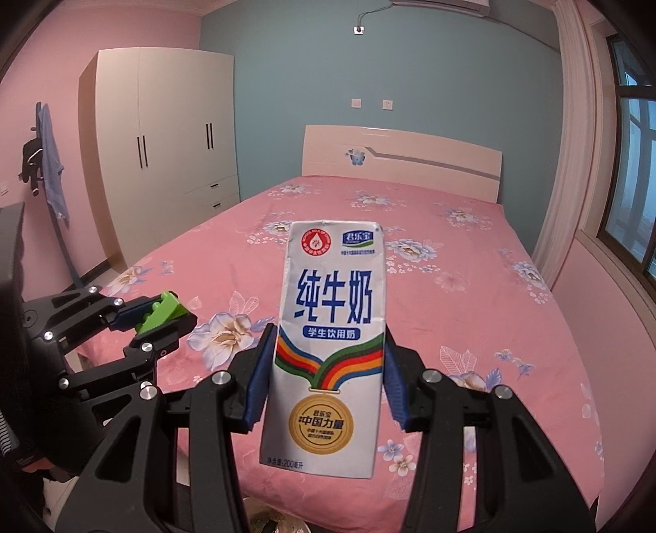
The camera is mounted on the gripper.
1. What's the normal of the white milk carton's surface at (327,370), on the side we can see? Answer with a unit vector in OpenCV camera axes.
[-0.13, -0.40, -0.91]
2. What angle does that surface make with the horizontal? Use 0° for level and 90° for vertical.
35°
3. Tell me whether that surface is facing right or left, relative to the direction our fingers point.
left
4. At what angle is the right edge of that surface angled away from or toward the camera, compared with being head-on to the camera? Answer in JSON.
{"direction": "toward", "degrees": 7}
